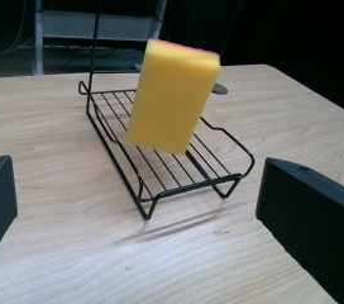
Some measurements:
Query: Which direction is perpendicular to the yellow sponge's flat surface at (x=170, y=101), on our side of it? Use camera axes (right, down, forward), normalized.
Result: x=0.01, y=0.62, z=-0.78
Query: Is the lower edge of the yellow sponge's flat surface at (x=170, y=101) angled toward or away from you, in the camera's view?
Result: away from me
